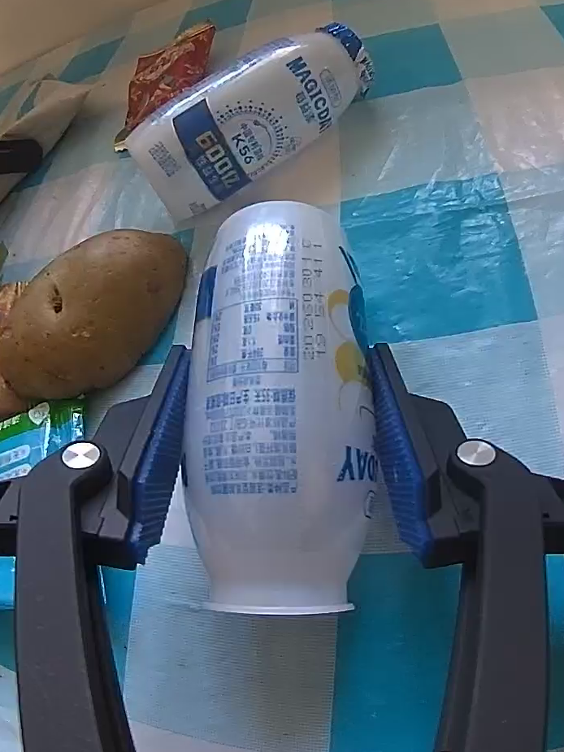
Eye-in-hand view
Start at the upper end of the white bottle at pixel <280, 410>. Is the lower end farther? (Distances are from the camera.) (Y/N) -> N
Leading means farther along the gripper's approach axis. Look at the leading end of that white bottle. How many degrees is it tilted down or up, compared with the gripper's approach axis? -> 43 deg up
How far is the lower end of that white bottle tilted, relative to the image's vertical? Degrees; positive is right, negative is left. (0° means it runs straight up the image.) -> 3
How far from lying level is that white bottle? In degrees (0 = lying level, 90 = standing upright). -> 8 deg
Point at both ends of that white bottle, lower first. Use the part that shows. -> <290, 616> and <271, 200>
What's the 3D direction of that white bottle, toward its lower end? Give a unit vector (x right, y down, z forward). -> [0.04, 0.96, -0.28]
